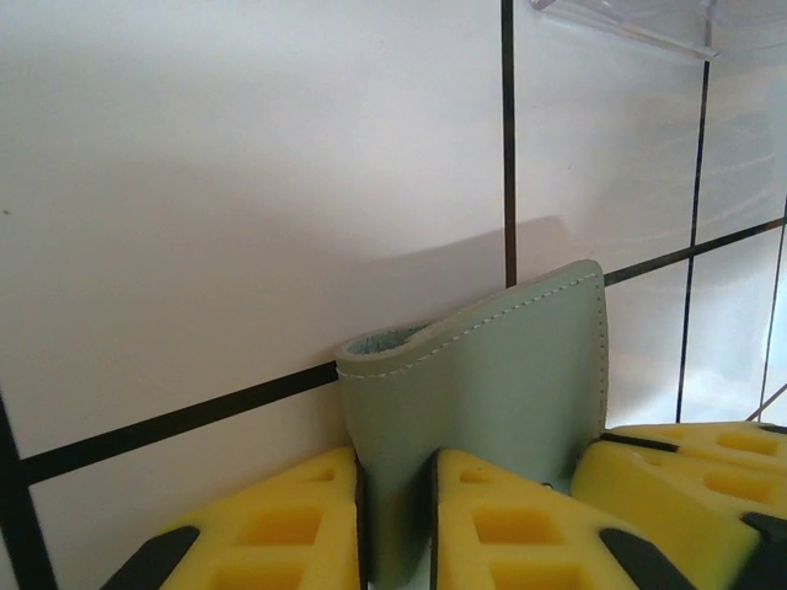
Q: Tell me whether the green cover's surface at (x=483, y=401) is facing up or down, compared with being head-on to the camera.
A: Down.
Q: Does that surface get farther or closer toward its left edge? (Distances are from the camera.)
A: Closer.
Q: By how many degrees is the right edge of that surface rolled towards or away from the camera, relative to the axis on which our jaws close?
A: Away by 36 degrees.
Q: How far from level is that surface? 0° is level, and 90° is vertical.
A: 1 degree.
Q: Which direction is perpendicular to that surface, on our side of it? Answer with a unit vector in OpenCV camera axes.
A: x=0.58, y=0.15, z=-0.80
